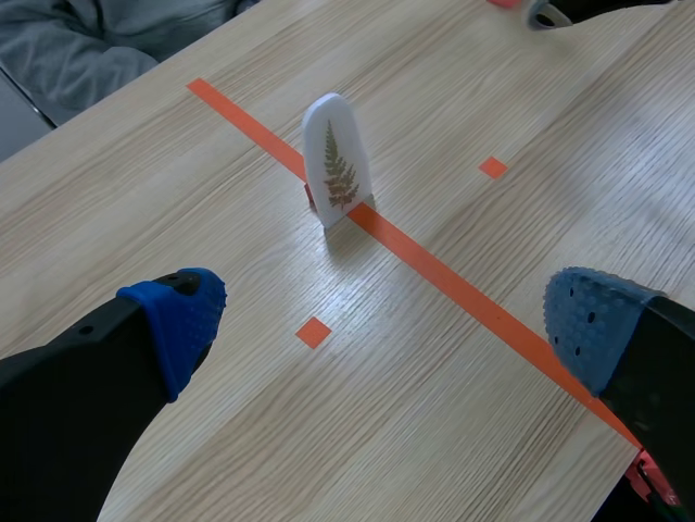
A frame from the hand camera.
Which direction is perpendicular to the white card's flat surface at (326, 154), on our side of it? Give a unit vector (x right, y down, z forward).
[0.59, 0.56, -0.57]
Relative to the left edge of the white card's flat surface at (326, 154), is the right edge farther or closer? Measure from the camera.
farther
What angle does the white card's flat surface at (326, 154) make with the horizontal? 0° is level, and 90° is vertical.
82 degrees
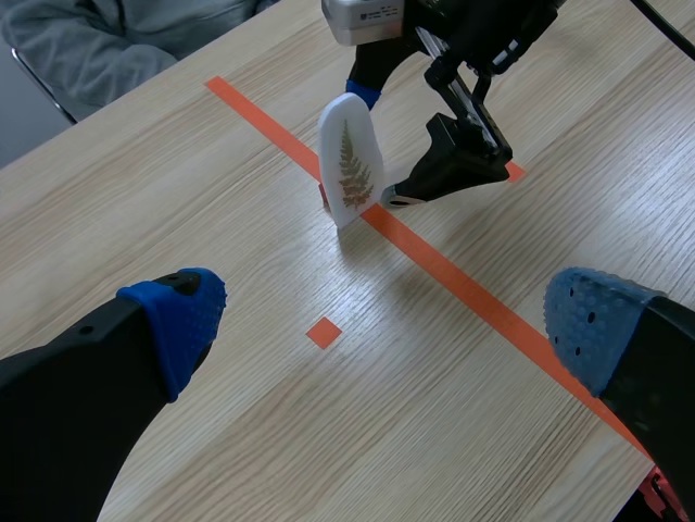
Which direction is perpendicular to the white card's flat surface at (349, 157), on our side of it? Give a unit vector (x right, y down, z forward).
[0.51, 0.63, -0.59]
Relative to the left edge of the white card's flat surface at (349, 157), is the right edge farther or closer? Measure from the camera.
farther
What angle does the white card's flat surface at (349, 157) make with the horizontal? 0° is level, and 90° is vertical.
83 degrees
